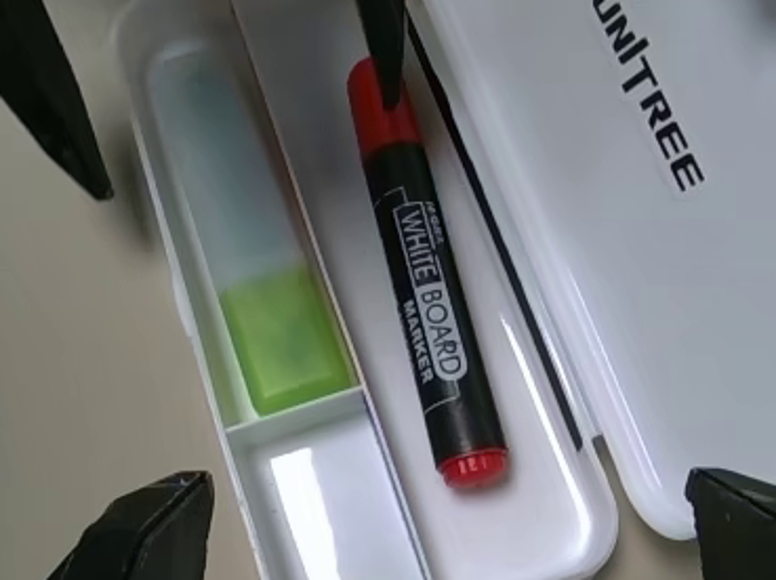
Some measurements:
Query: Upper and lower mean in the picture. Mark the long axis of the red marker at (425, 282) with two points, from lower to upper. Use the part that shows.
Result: (476, 488) and (369, 58)
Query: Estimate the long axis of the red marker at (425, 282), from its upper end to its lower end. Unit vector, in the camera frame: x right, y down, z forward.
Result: x=0.21, y=0.87, z=-0.44
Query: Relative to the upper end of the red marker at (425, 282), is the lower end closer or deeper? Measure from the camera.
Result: Closer.
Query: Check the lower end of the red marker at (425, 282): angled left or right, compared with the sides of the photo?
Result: Right.
